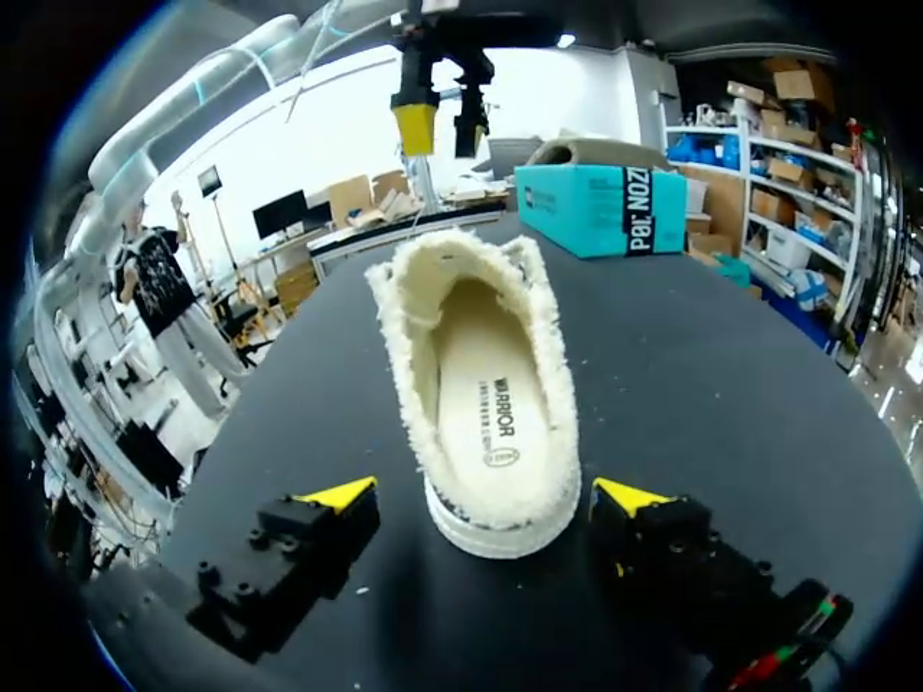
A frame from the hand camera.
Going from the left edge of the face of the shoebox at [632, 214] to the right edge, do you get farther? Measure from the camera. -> Yes
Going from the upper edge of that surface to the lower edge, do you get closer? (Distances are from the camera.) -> No
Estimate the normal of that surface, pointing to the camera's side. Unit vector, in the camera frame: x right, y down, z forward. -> [0.10, 0.54, -0.83]
